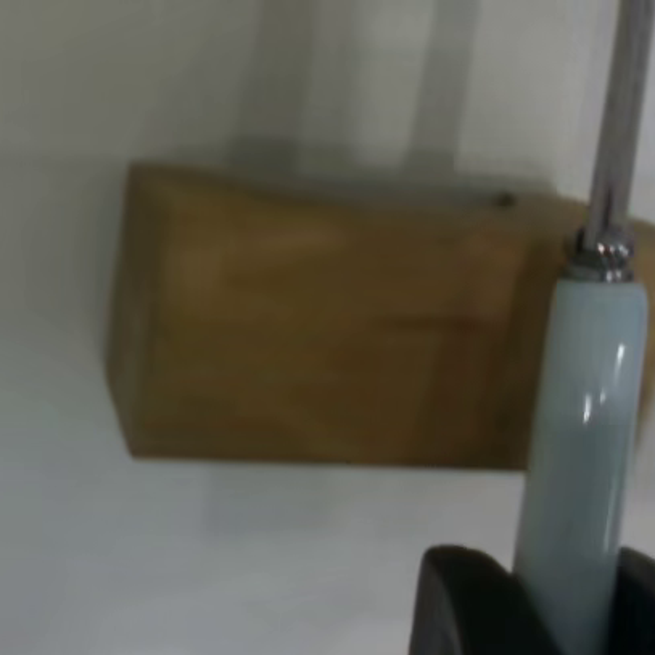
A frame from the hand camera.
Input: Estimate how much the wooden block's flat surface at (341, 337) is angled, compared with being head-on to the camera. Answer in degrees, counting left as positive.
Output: -18
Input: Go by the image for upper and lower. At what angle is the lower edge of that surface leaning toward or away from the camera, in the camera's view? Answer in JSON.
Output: {"direction": "away", "degrees": 13}
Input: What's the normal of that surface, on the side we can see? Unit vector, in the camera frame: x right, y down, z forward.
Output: (0.28, 0.21, -0.94)
